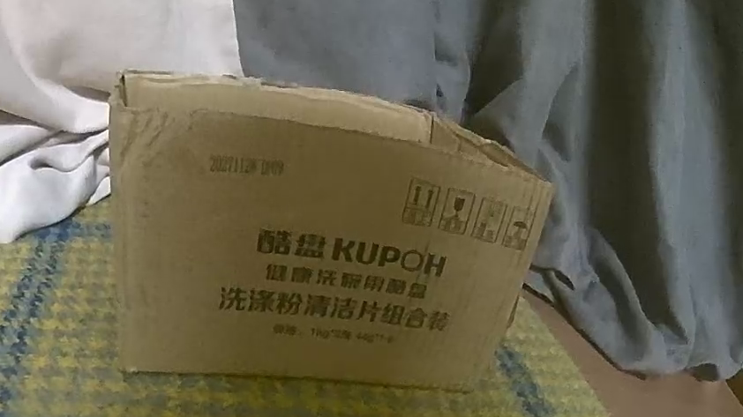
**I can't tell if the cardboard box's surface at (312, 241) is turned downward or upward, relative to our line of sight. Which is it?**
downward

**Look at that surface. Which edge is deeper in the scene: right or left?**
the right edge

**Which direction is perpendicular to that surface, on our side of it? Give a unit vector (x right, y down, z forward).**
(0.32, 0.38, -0.86)

